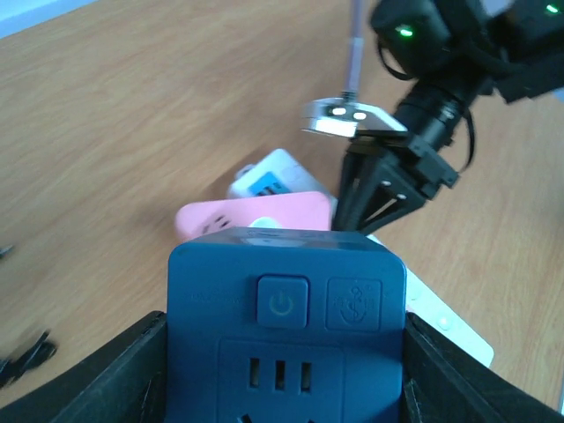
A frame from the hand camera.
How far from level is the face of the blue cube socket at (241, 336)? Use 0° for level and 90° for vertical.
32°
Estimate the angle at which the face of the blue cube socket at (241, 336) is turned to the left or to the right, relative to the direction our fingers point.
left by 3°
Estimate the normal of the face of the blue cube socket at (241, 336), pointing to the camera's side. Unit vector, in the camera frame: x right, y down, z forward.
[-0.06, 0.00, -1.00]
